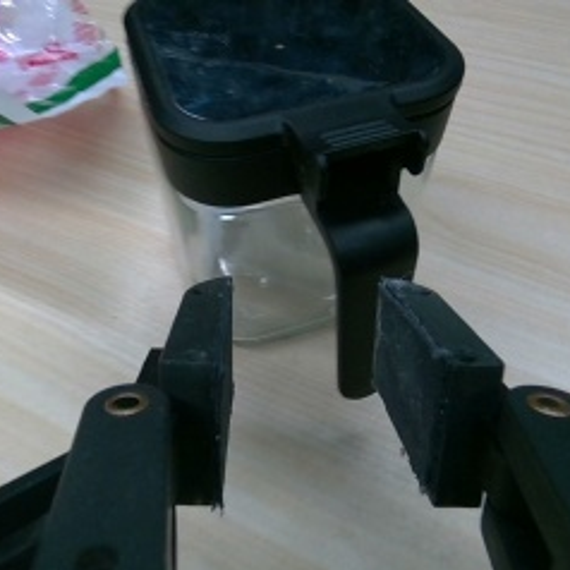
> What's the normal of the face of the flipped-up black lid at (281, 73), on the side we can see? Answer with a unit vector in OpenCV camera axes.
x=0.01, y=-0.56, z=-0.83
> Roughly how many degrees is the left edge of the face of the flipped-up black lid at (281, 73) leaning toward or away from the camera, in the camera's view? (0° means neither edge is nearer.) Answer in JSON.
{"direction": "none", "degrees": 0}
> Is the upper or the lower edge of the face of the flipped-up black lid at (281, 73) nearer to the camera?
The lower edge.
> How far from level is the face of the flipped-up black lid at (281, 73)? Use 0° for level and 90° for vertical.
2°.
